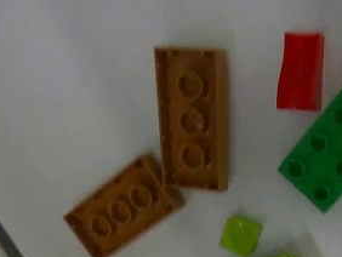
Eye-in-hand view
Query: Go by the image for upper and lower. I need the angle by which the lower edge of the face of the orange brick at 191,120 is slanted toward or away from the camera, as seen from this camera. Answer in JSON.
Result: {"direction": "away", "degrees": 5}
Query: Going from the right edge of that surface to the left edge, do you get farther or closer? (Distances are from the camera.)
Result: farther
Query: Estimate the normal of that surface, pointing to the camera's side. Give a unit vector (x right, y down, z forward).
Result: [-0.47, 0.09, -0.88]
